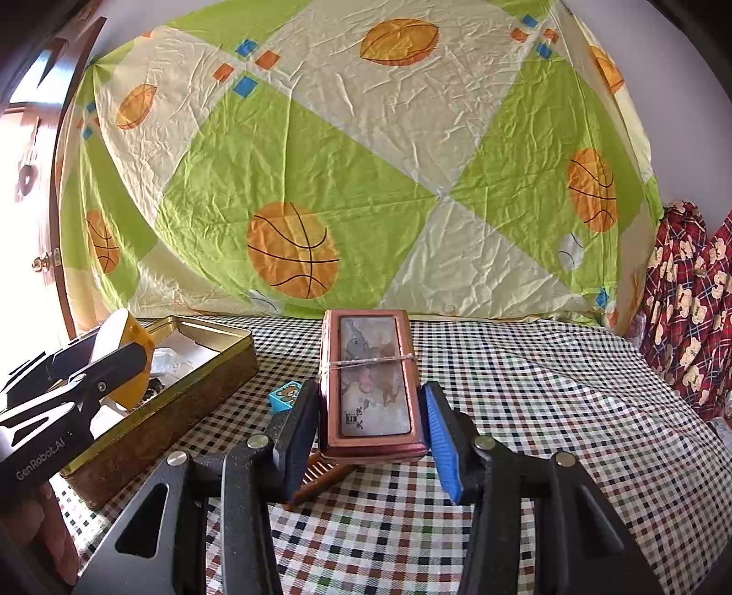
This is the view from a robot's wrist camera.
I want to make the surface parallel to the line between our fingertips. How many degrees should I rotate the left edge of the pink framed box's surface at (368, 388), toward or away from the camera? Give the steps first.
Normal (right, down, forward): (0.01, -0.70, -0.72)
Line between the fingertips: (1.00, 0.00, -0.01)
Result: Turn it 1 degree away from the camera.
